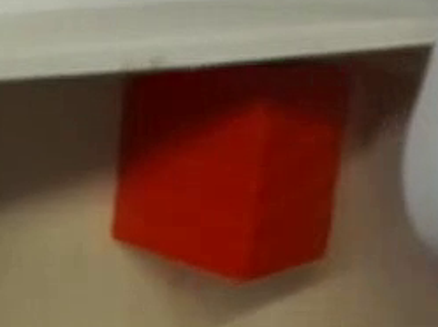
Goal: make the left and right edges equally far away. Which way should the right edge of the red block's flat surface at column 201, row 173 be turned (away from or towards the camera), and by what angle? Turn it away from the camera by 45 degrees
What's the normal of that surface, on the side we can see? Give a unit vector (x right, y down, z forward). [-0.69, 0.04, -0.72]
